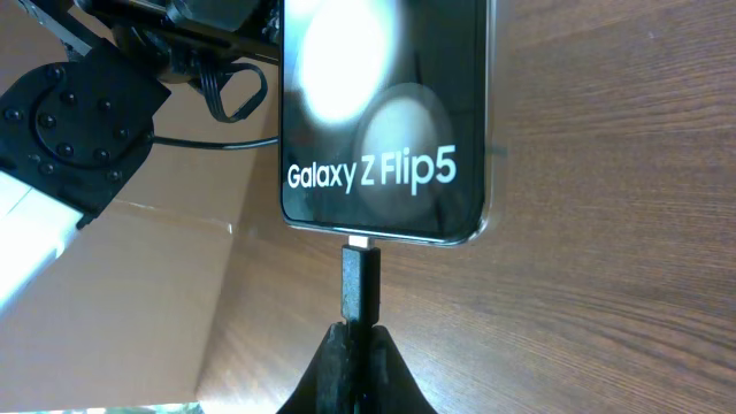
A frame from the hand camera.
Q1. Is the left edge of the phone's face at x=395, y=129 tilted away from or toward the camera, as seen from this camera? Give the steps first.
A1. Normal (right, down, forward): x=-0.65, y=0.00, z=-0.76
Result: Away.

